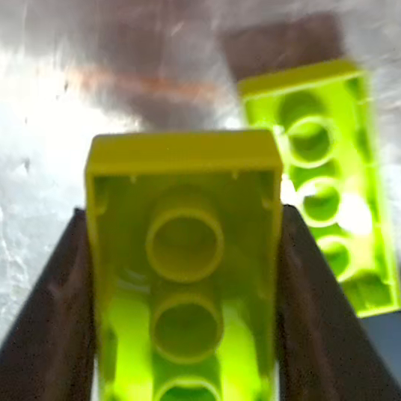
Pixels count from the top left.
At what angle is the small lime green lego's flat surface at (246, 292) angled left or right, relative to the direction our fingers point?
left by 1 degree
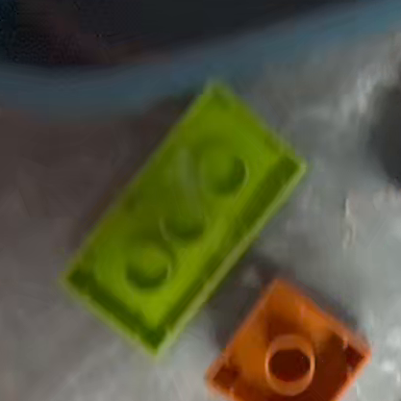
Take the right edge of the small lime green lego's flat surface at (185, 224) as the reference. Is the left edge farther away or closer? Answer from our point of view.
farther away
